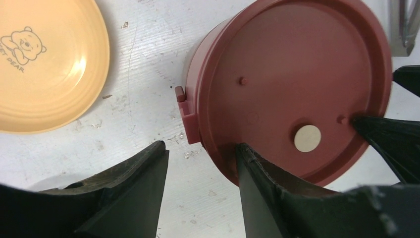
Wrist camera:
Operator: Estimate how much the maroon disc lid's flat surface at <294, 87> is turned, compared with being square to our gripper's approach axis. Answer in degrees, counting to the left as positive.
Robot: -15
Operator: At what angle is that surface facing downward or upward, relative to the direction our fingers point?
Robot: Up by 35 degrees.
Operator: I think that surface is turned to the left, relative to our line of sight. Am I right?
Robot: No.
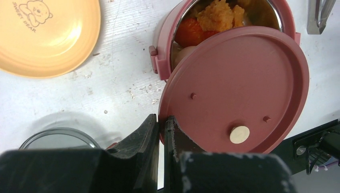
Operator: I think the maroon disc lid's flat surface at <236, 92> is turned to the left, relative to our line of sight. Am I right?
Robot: No.
